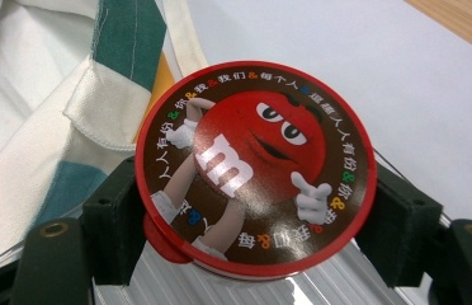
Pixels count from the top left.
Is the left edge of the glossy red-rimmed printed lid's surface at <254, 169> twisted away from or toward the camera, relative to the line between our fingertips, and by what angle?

1 deg toward

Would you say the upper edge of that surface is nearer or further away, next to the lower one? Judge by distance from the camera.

further away

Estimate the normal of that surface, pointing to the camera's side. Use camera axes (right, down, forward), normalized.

[0.06, -0.43, -0.90]

